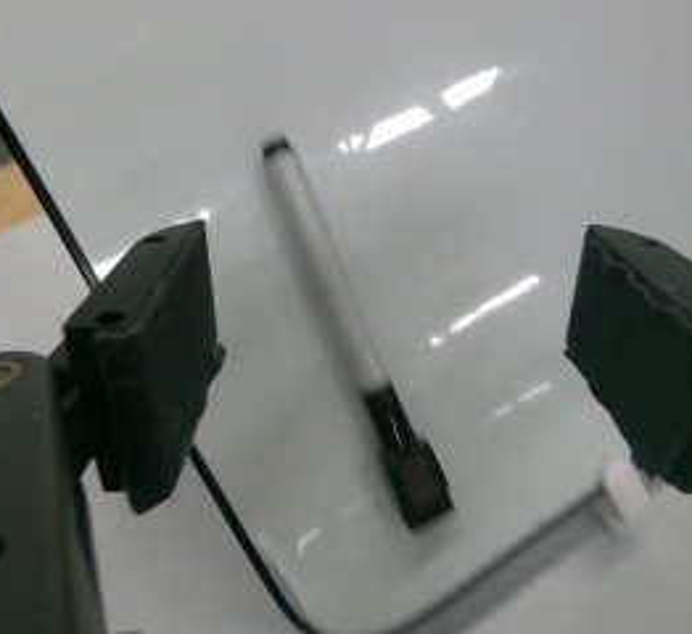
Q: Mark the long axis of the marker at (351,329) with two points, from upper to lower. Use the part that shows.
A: (270,140) and (432,521)
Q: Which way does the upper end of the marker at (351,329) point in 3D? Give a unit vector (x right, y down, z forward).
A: [-0.39, -0.92, -0.07]
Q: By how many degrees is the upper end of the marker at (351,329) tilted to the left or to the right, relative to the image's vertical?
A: To the left by 23°.
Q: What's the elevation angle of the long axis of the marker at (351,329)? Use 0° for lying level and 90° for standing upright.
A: 39°.
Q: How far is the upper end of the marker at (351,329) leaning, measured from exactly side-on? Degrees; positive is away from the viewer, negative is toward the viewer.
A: -6
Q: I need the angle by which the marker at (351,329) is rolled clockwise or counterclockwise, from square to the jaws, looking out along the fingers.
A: Counterclockwise by 23°.
